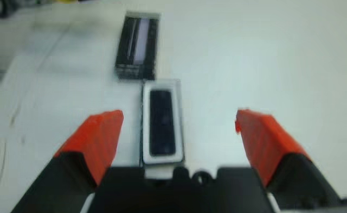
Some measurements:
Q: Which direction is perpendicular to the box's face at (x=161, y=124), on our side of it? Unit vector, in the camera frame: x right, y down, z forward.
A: x=0.05, y=-0.50, z=-0.86
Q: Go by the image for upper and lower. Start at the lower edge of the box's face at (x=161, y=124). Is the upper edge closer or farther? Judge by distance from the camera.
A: farther
